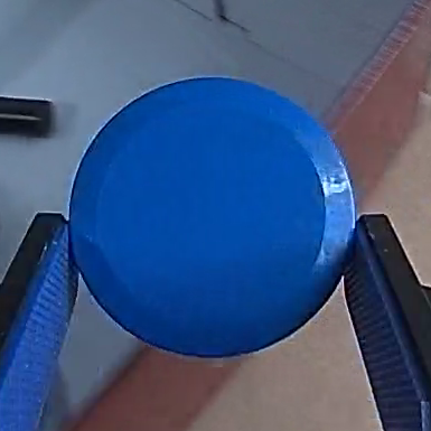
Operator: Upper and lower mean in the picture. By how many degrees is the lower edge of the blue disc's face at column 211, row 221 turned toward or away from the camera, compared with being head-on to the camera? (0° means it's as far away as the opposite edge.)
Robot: 2° toward the camera.
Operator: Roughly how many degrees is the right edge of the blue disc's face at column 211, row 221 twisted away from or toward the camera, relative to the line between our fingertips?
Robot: 4° toward the camera.
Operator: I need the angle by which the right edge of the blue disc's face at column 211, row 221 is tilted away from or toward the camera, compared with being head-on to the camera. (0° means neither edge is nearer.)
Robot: 3° toward the camera.
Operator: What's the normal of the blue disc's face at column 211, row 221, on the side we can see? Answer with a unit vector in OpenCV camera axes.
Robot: [-0.05, -0.04, -1.00]
